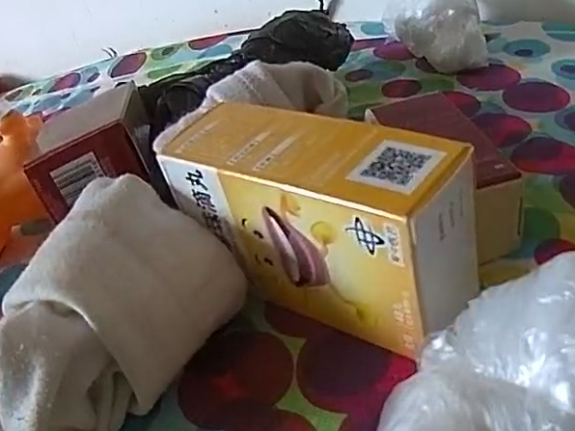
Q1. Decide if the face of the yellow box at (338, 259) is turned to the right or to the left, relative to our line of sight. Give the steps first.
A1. Normal (right, down, forward): (-0.61, 0.59, -0.53)
Result: left

